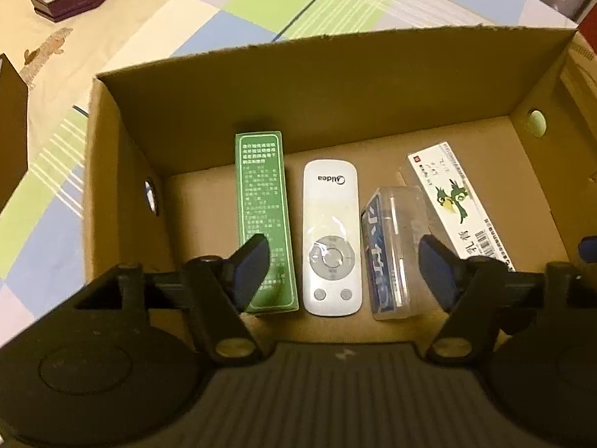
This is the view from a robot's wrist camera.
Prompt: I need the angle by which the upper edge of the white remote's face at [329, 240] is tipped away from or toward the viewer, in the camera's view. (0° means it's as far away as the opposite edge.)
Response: 13° away from the viewer

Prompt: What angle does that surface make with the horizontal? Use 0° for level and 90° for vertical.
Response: 2°

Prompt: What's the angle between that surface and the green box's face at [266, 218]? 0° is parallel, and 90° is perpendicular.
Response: 2°

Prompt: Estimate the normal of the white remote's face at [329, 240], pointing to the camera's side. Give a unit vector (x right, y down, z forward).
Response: [0.00, -0.27, -0.96]

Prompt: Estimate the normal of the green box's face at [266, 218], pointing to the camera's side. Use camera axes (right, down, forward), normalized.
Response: [0.04, -0.25, -0.97]

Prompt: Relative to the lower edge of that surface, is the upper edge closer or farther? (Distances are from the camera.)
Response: farther

